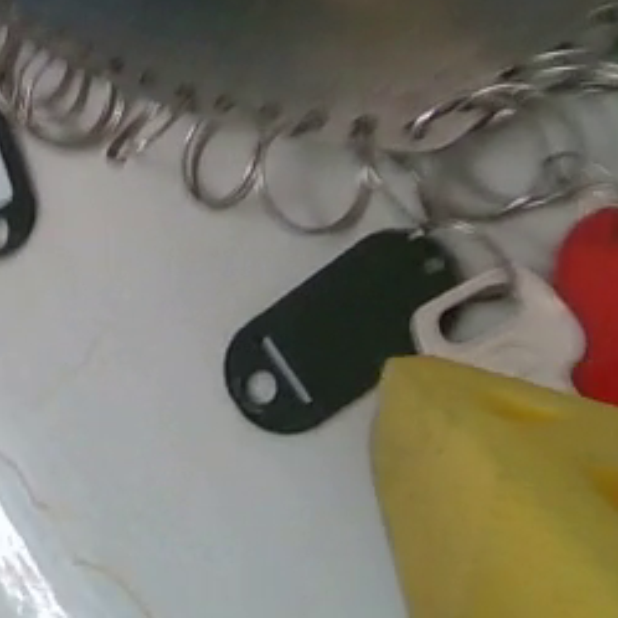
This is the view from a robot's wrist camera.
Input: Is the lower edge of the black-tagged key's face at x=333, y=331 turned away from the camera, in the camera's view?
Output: no
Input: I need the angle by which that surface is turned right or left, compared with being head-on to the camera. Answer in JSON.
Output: {"direction": "left", "degrees": 12}
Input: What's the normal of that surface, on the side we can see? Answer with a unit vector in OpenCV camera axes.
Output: [-0.22, -0.17, -0.96]
